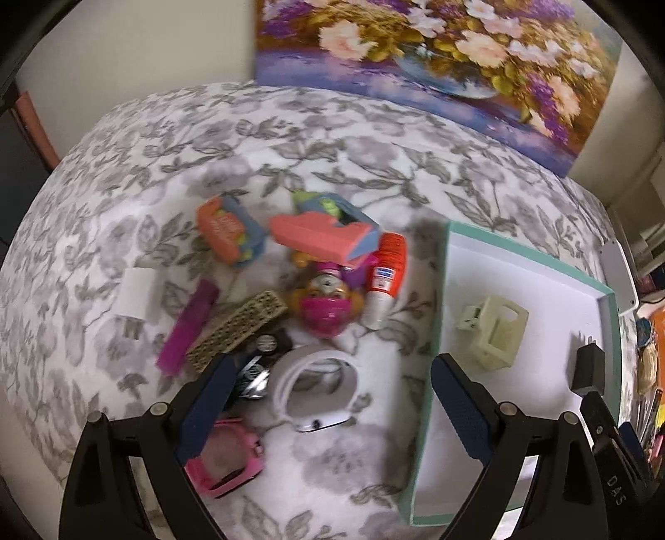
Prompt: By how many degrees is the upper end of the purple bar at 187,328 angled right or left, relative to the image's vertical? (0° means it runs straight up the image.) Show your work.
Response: Ends: upper 213,283; lower 164,374
Result: Right by 29 degrees

